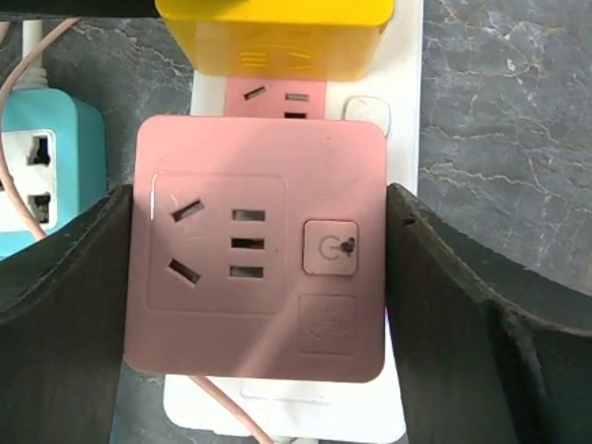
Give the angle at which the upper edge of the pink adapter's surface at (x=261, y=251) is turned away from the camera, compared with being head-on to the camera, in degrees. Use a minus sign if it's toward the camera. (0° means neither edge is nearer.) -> -3
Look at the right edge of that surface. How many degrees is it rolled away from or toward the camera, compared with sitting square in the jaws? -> 1 deg toward the camera.
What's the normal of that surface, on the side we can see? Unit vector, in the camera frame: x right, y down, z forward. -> [0.03, 0.00, -1.00]
